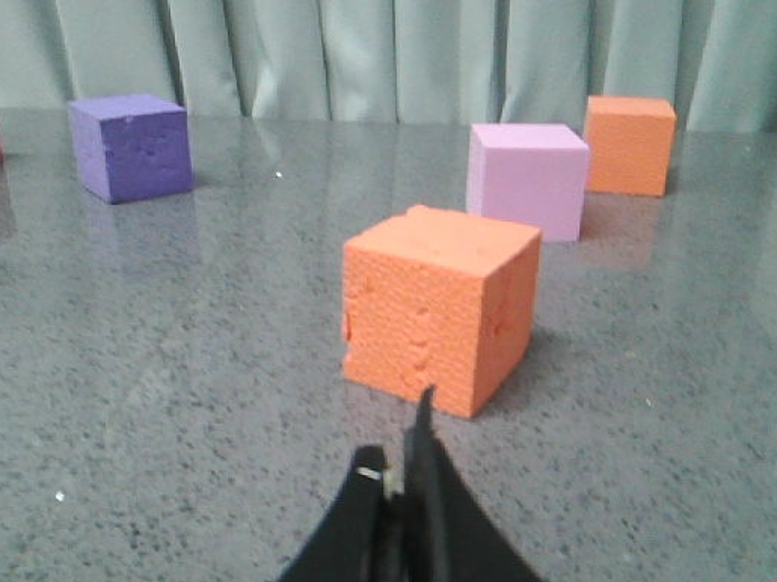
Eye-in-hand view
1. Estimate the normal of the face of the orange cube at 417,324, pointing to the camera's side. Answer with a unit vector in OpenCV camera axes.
(-0.49, 0.35, -0.80)
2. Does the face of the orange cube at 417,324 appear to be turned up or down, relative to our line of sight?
down
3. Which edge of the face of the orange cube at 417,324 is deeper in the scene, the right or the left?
left
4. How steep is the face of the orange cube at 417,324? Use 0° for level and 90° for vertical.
89°
